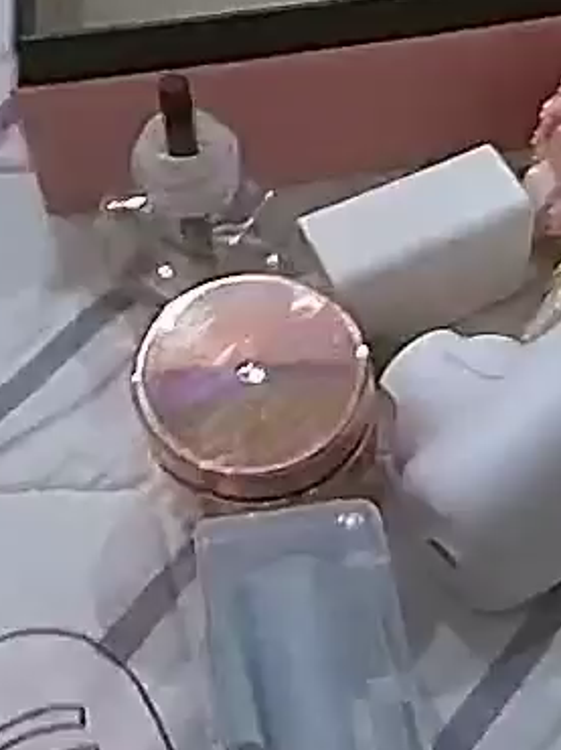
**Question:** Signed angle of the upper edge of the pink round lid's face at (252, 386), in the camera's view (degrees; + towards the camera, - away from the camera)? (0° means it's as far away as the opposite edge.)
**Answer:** -26

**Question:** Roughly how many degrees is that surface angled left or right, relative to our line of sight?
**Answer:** 9 deg left

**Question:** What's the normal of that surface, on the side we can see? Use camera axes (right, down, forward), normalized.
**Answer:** [-0.13, -0.44, -0.89]

